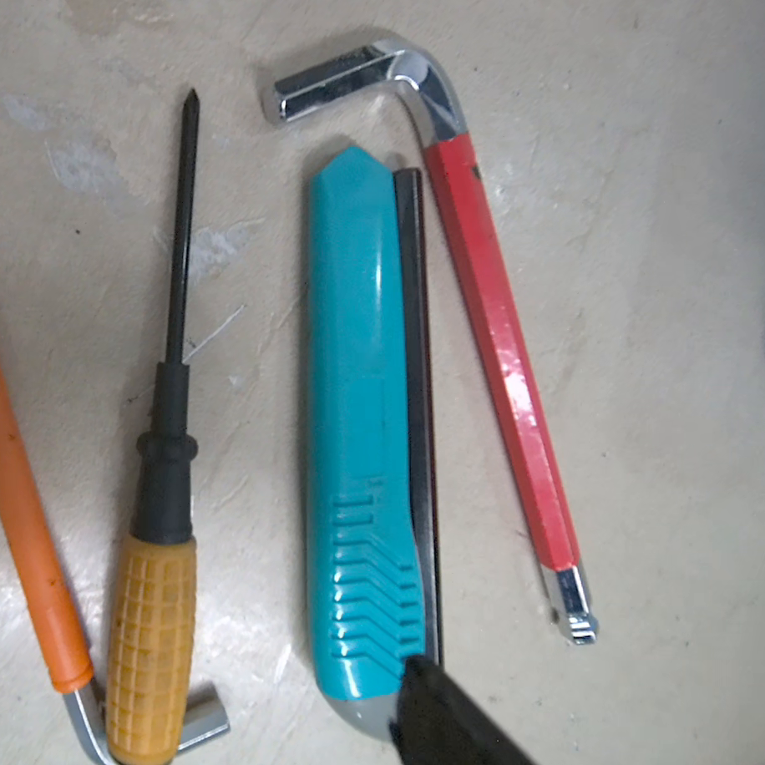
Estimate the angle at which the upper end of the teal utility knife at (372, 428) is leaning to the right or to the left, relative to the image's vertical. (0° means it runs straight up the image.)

to the left by 1 degree

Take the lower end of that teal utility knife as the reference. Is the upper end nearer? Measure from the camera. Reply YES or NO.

YES

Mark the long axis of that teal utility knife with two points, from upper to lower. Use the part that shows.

(367, 146) and (375, 736)

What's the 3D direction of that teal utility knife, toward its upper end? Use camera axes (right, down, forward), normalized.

x=-0.01, y=-1.00, z=-0.09

